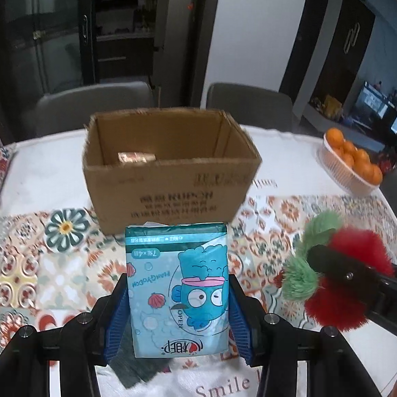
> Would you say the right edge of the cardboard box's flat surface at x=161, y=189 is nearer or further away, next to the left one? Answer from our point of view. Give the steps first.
Normal (right, down, forward): [0.23, 0.76, -0.60]
Result: further away
